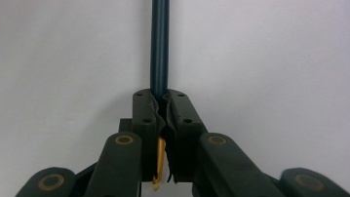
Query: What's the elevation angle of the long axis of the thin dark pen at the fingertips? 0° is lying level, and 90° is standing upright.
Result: 3°.
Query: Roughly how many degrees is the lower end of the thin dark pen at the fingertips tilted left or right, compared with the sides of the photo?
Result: Left by 1°.
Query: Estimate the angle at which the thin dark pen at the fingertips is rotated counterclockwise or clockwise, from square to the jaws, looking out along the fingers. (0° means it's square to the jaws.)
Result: 0°.
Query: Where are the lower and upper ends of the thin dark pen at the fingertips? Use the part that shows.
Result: column 158, row 99 and column 160, row 0
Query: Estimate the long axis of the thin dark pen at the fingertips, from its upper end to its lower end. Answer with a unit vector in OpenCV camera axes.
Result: [-0.04, 0.99, 0.16]
